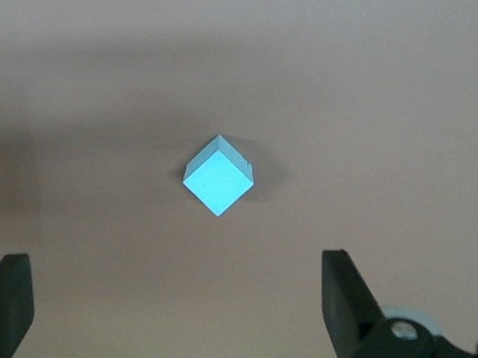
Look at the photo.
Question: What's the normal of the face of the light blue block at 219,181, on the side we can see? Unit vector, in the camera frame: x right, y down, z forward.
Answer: (-0.02, 0.36, -0.93)

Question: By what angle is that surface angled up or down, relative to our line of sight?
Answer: Down by 22 deg

